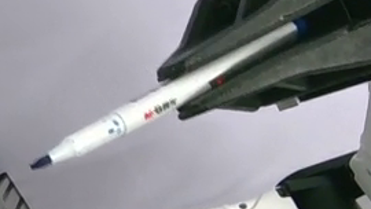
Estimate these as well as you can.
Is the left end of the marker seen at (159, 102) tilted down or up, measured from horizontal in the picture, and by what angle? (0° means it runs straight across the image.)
down by 28°
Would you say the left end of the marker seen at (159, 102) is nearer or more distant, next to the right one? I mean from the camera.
nearer
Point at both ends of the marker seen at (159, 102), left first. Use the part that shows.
(32, 170) and (303, 23)
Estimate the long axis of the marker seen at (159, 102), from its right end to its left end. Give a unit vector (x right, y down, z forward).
x=-0.72, y=0.42, z=-0.56
